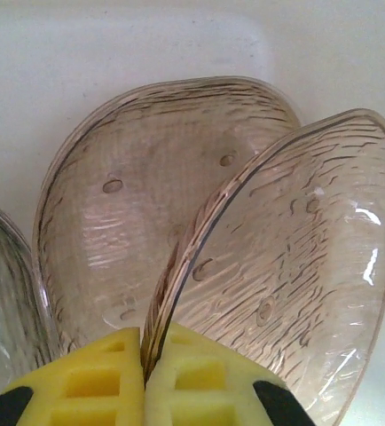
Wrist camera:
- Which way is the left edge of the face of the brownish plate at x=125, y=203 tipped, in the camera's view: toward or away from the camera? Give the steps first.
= Normal (right, down, forward): x=0.60, y=0.23, z=-0.77
Result: Toward
